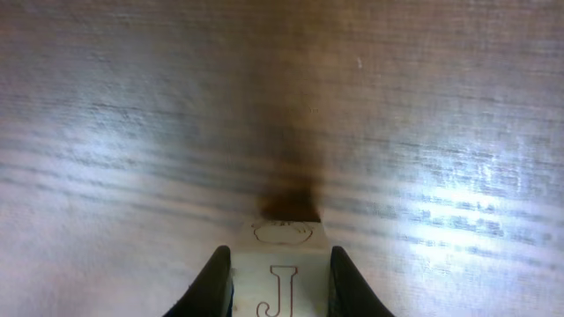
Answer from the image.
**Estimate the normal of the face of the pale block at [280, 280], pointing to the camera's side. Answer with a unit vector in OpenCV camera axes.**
(-0.02, 0.14, -0.99)

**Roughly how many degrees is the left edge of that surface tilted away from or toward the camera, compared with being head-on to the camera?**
Away by 1°.

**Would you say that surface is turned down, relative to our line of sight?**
Yes.

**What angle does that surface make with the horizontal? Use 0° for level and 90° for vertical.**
25°.

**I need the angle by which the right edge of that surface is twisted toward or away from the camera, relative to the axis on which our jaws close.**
Toward by 1°.

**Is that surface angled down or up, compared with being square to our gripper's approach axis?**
Up.

